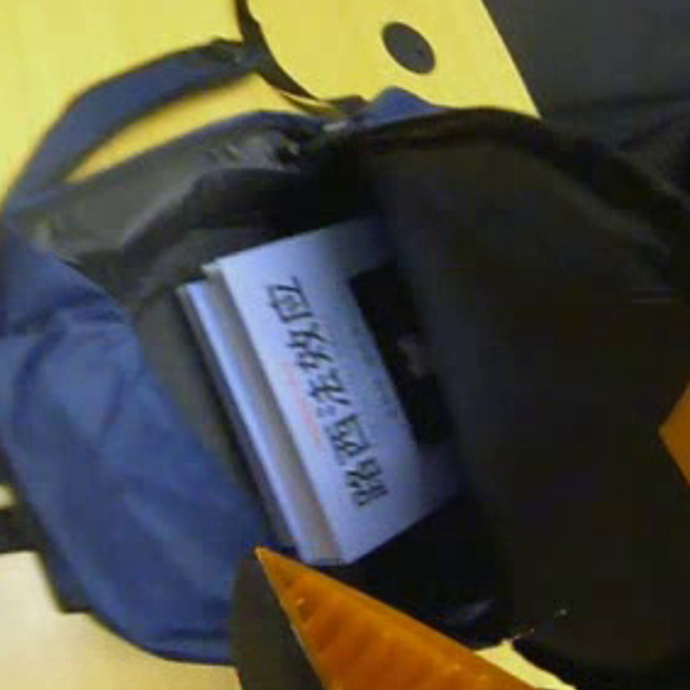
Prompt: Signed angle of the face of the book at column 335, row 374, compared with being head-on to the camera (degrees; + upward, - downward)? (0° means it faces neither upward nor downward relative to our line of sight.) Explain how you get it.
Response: Normal (right, down, forward): [0.50, -0.13, -0.86]
Result: 6

